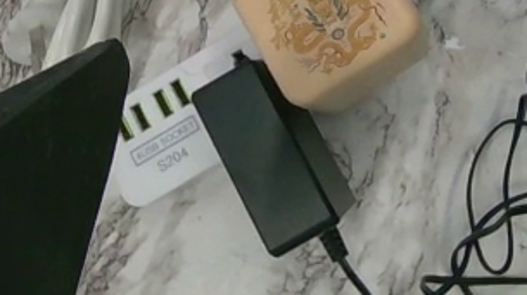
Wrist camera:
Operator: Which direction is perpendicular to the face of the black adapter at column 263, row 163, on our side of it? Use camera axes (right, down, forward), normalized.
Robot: [-0.27, 0.12, -0.96]
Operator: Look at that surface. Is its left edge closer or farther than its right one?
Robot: farther
